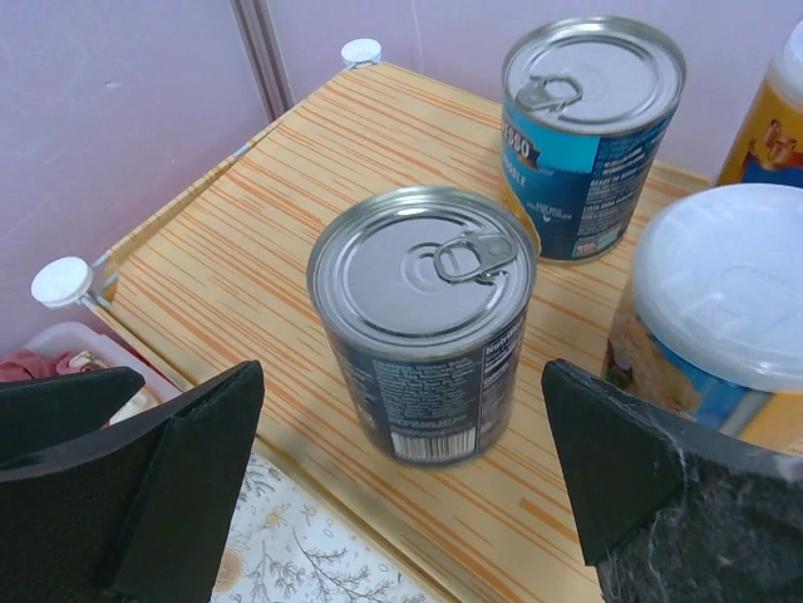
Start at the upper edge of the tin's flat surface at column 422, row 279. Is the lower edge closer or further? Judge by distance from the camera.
closer
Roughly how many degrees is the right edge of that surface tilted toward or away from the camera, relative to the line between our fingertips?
toward by 3°
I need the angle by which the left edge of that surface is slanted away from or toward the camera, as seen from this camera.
away by 3°
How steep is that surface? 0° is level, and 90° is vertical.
3°
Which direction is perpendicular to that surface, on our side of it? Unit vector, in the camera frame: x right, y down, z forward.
[-0.07, -0.59, -0.81]
